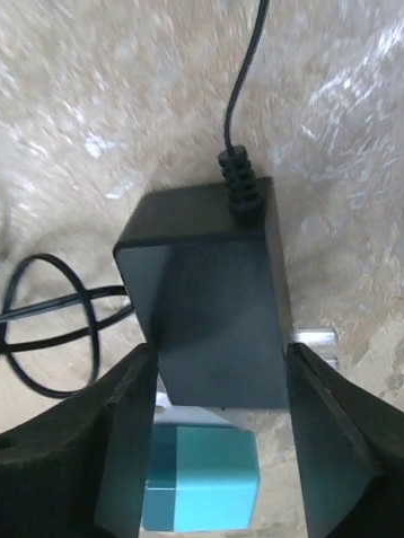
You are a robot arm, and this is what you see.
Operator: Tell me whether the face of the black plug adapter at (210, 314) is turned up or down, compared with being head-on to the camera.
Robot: down
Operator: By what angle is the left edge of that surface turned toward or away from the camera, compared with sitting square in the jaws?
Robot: 8° away
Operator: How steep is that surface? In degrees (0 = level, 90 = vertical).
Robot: 11°
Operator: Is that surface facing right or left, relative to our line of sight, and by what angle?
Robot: 13° left
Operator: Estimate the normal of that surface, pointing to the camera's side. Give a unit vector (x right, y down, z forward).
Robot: [-0.19, 0.56, -0.81]
